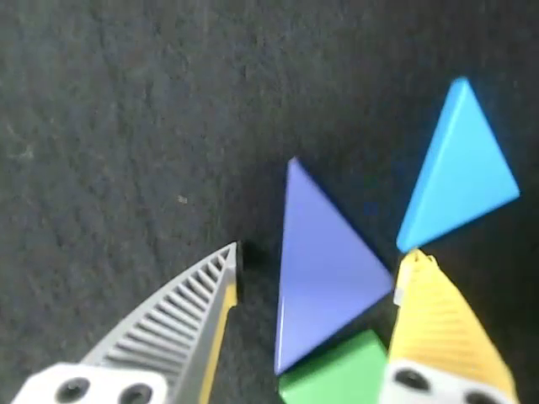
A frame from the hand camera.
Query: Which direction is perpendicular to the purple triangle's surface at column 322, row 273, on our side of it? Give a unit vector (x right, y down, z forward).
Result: (-0.10, 0.19, -0.98)
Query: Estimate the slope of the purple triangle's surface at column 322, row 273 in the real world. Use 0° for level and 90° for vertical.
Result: 1°
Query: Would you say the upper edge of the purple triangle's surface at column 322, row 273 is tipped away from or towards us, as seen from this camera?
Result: towards us
